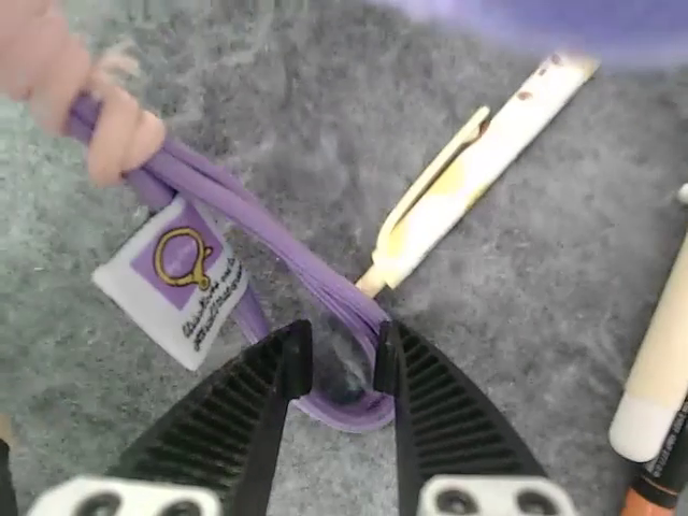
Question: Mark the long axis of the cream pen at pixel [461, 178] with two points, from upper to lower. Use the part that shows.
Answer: [582, 49] and [359, 287]

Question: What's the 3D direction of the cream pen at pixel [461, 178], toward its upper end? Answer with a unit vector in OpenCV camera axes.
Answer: x=0.68, y=-0.73, z=-0.09

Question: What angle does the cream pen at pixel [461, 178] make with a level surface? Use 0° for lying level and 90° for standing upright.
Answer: 0 degrees

